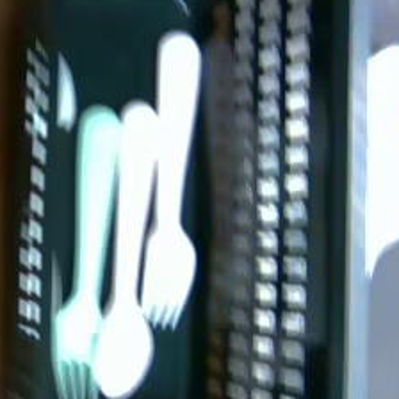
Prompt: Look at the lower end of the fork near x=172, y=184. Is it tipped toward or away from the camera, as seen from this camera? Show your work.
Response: Ends: lower x=164, y=328; upper x=180, y=31
Axis, upper to lower (right, down, forward): (-0.03, 0.99, -0.11)
Result: Toward the camera.

